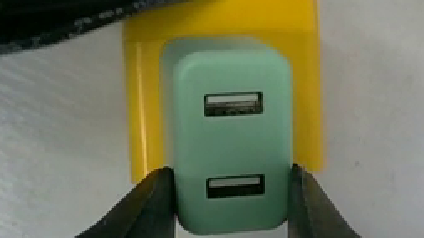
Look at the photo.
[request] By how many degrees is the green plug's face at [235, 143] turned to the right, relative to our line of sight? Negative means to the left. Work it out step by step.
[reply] Normal (right, down, forward): (0.17, 0.06, -0.98)
Result: 12
